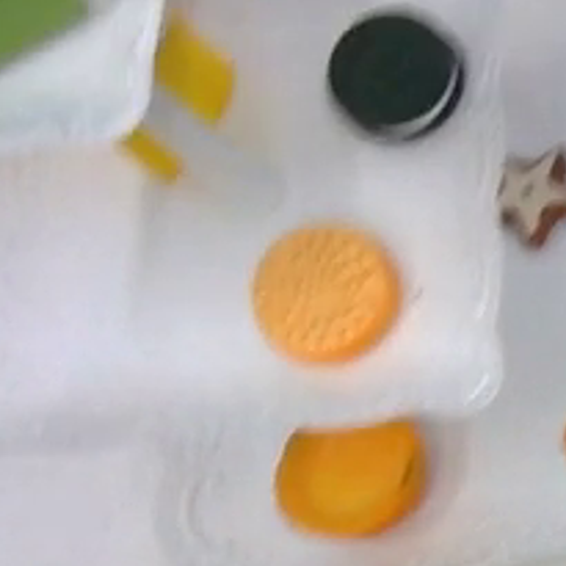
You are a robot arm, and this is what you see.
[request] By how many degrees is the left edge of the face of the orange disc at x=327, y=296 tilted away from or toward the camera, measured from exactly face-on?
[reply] Away by 33 degrees.
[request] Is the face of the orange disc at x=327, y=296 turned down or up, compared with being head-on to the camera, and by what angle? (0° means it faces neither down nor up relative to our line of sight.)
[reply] Up by 27 degrees.
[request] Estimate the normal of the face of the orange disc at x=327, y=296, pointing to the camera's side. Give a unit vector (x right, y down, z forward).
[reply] (-0.52, -0.40, -0.76)
